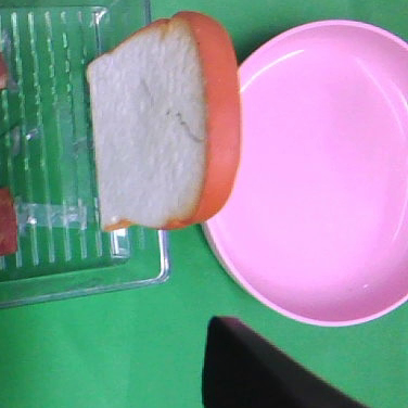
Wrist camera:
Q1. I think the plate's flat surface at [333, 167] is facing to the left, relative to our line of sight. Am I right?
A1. Nope.

